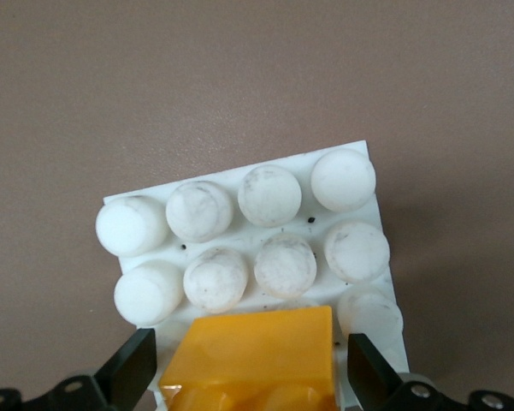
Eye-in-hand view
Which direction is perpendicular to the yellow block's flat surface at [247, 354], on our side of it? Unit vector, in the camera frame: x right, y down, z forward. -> [-0.17, -0.94, -0.29]
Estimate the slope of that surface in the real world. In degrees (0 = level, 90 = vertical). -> 77°
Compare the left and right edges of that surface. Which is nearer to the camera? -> Right
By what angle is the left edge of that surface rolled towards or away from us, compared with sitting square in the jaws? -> Away by 7°
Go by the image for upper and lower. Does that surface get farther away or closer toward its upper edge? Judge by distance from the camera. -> Farther away
